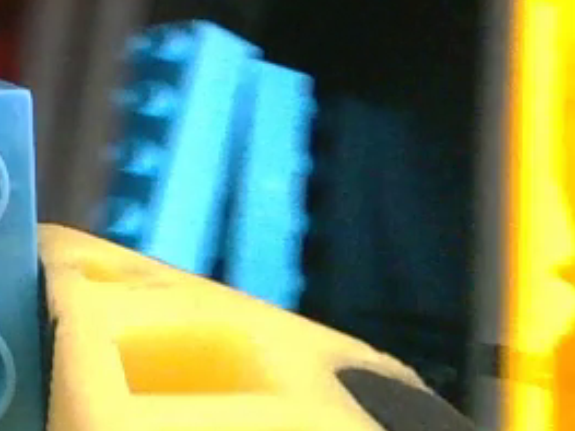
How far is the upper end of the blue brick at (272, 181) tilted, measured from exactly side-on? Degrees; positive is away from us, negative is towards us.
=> 8
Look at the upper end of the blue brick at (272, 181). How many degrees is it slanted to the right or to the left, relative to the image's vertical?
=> 8° right
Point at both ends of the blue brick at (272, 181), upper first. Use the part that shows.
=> (287, 66) and (255, 300)
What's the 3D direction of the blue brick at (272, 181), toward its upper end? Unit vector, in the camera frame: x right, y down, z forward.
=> [0.17, -0.98, 0.10]
